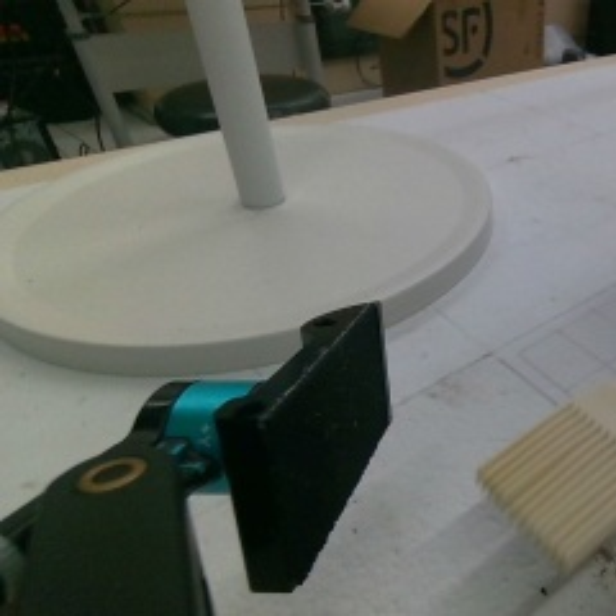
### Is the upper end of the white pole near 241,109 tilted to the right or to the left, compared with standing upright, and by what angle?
2° right.

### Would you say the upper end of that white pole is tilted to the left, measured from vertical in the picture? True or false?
True.

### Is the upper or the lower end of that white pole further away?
Lower.

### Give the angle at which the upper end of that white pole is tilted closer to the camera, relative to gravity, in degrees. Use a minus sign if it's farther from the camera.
-2

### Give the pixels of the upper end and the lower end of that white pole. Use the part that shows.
215,1 and 263,206

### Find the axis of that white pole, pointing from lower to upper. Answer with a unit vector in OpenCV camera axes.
[-0.16, -0.83, -0.54]

